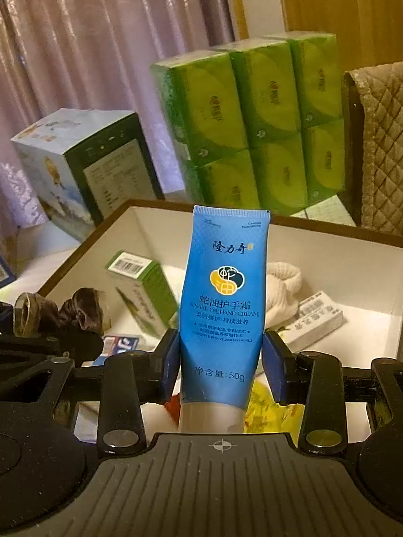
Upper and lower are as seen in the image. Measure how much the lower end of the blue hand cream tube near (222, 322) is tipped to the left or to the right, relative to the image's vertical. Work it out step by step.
Ends: lower (209, 435); upper (235, 207)
Result: left by 6°
